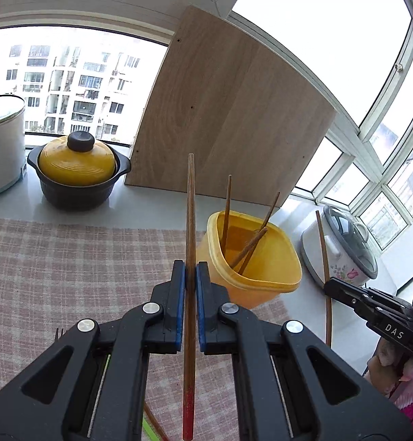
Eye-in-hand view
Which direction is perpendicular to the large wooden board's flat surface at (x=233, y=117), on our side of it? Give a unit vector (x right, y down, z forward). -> x=0.38, y=0.67, z=-0.64
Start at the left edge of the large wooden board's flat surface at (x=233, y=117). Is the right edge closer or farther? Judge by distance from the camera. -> Farther.
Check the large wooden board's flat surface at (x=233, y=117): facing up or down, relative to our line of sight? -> Down.
